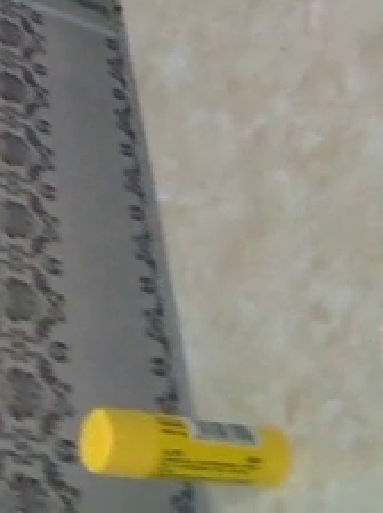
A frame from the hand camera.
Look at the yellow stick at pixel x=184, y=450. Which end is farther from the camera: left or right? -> Right
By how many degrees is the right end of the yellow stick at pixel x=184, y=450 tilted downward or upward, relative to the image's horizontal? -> 6° down
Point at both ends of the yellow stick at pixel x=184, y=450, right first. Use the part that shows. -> x=290, y=461 and x=80, y=438
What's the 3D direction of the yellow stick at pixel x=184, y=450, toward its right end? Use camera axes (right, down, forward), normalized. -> [0.80, 0.17, 0.58]
